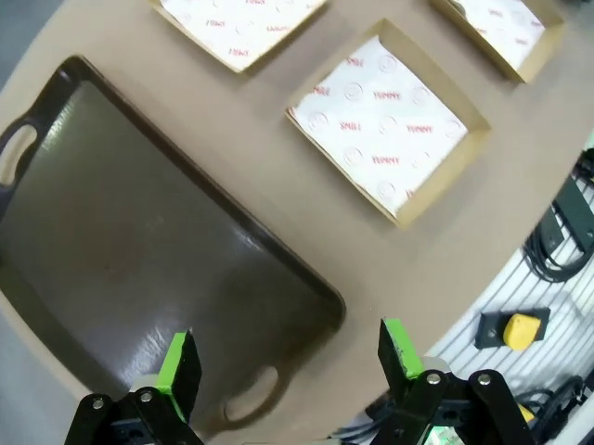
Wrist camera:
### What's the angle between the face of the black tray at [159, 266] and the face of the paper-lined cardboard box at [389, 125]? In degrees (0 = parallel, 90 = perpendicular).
2°.

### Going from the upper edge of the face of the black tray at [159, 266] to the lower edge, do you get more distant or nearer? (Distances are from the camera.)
More distant.

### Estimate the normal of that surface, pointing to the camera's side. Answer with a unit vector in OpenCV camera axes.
x=-0.01, y=0.11, z=-0.99

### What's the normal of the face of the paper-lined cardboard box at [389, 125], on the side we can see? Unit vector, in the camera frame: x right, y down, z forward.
x=0.02, y=0.10, z=-0.99

